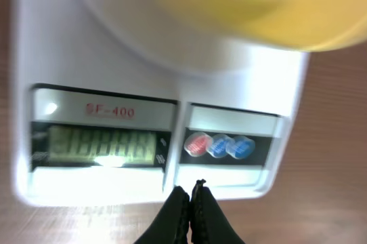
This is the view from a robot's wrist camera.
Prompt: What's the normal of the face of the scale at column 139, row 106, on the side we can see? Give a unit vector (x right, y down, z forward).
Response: x=0.30, y=0.29, z=-0.91

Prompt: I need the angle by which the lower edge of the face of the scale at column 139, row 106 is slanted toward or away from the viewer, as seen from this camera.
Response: 13 degrees away

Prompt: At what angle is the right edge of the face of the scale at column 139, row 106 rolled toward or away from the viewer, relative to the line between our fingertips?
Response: 19 degrees away

